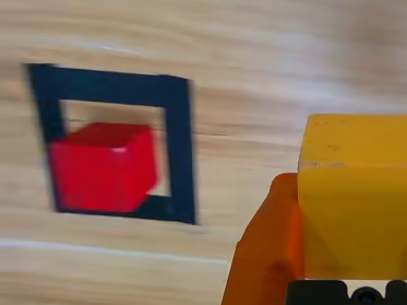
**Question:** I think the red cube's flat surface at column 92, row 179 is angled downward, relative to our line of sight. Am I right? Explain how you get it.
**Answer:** Normal (right, down, forward): [-0.31, 0.36, -0.88]
Result: Yes.

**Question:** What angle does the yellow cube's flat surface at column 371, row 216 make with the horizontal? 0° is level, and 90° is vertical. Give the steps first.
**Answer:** Normal (right, down, forward): [-0.28, 0.44, -0.85]
Up: [-0.33, 0.38, -0.87]
Result: 5°.

